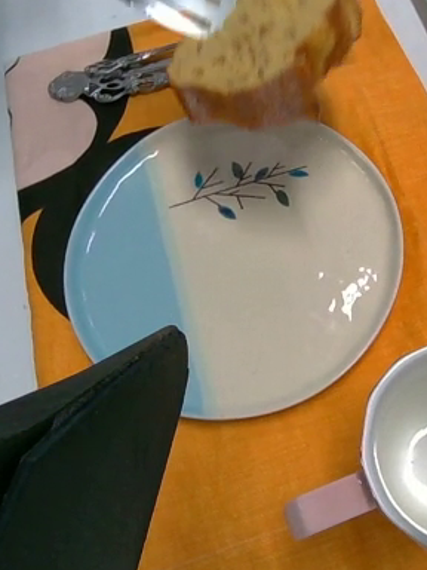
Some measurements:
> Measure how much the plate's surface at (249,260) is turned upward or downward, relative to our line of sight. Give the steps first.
Normal (right, down, forward): x=-0.25, y=-0.37, z=-0.90
Result: Up by 24 deg
